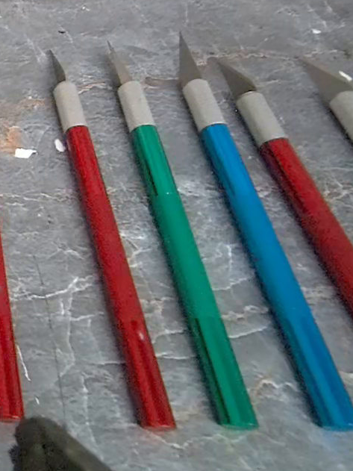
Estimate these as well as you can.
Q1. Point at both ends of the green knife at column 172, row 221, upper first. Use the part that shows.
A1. column 113, row 44 and column 240, row 428

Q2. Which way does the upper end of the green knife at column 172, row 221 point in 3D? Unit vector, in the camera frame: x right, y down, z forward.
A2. [-0.22, -0.88, 0.42]

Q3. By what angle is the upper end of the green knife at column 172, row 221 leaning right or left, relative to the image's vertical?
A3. Left by 18°.

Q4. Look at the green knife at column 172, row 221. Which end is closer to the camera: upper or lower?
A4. Lower.

